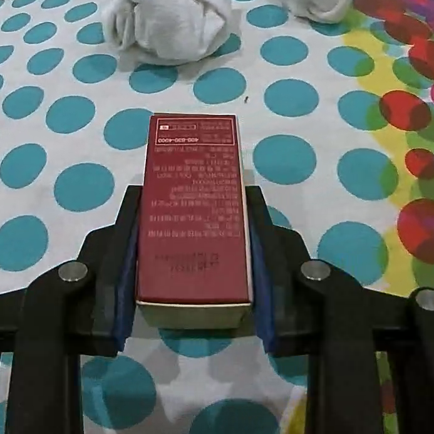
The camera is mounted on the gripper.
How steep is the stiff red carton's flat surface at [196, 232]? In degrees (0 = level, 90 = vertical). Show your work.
Normal (right, down, forward): [-0.02, -0.46, -0.89]
Up: [-0.06, -0.48, -0.87]
Result: 3°
